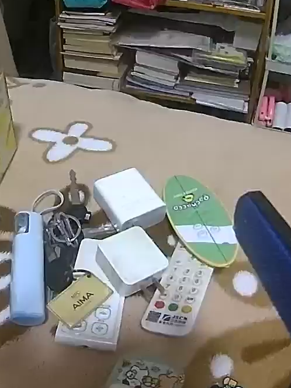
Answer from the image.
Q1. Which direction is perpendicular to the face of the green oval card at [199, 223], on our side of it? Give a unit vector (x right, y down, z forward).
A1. (-0.19, -0.76, -0.62)

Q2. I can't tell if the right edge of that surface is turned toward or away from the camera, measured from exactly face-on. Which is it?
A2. toward the camera

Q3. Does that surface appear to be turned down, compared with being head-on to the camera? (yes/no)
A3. no

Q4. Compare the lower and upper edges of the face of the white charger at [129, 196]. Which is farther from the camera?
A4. the upper edge

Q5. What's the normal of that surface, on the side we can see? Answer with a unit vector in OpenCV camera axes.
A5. (0.06, -0.66, -0.75)

